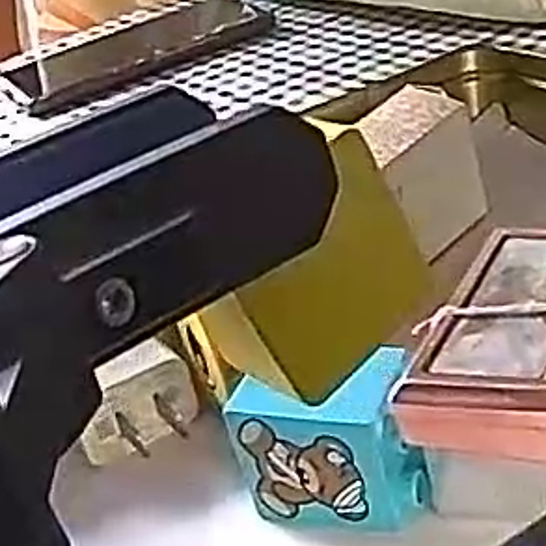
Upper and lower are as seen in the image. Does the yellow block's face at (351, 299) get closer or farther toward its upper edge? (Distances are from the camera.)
Closer.

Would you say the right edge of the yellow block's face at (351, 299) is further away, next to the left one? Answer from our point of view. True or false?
True.

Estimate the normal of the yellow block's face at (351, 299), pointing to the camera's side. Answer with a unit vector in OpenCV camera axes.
(0.49, 0.22, -0.84)

